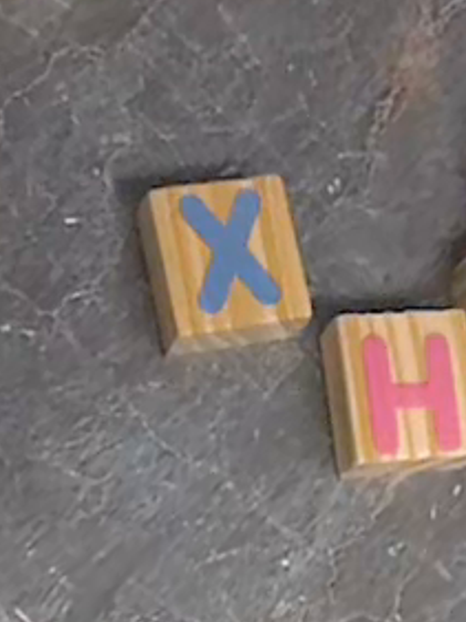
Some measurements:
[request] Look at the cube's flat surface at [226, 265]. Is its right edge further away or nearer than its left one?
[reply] further away
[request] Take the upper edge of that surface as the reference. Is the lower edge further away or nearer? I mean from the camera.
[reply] nearer
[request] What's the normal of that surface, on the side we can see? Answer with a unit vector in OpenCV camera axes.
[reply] [0.23, -0.30, -0.93]
